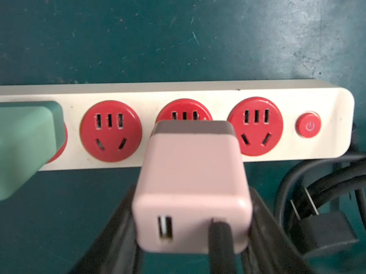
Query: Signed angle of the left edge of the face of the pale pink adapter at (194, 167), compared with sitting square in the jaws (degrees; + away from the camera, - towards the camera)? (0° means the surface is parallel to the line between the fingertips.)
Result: -1
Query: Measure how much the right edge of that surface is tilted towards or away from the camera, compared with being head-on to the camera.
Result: 2 degrees away
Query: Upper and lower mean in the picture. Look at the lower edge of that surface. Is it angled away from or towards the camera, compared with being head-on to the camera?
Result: towards
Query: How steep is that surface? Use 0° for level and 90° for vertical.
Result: 71 degrees
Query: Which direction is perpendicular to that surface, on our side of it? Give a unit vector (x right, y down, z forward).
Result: [-0.01, -0.75, -0.67]
